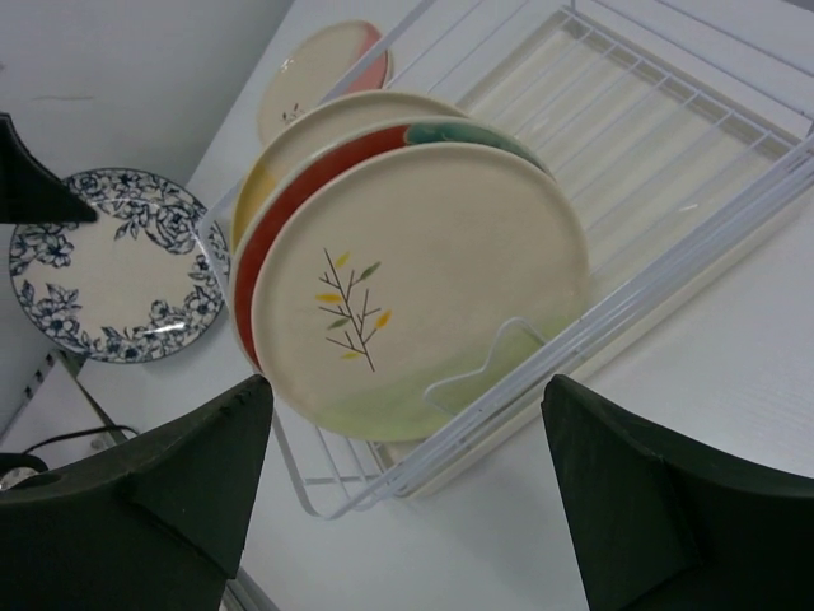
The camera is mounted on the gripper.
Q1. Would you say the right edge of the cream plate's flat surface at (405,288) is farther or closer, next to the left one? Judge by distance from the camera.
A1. Farther.

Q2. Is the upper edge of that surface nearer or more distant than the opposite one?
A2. Nearer.

